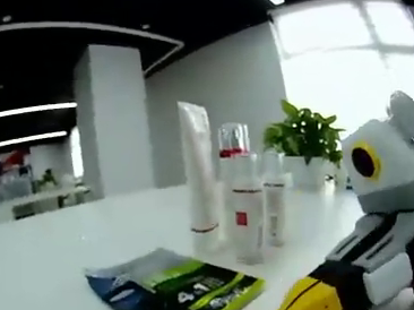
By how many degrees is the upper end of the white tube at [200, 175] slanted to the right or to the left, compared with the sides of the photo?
to the left by 7 deg
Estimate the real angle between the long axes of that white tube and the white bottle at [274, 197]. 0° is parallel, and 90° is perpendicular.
2 deg
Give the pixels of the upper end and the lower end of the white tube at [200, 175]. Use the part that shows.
[189, 101] and [207, 251]
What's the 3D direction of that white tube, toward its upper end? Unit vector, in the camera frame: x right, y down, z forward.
x=-0.11, y=-0.99, z=0.02
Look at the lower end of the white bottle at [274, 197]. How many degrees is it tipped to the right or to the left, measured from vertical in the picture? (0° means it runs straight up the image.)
to the right by 2 deg
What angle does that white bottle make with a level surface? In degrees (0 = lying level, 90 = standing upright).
87 deg
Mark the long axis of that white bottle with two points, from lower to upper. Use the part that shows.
[275, 245] and [271, 150]
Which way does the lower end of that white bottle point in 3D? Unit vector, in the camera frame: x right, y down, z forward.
x=0.10, y=0.99, z=-0.06
